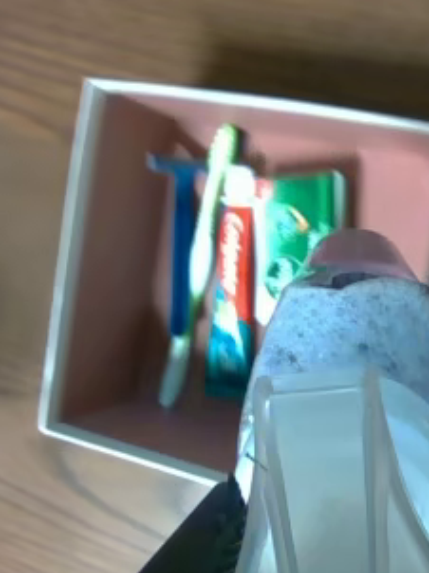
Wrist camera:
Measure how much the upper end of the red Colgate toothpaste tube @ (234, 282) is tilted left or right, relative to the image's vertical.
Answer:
Right by 3°
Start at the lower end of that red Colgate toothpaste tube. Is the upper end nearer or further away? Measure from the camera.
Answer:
Nearer
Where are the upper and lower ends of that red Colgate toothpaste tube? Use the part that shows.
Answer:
(240, 167) and (228, 396)
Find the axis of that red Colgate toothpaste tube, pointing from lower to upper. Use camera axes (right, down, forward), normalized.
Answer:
(0.05, -0.98, -0.19)
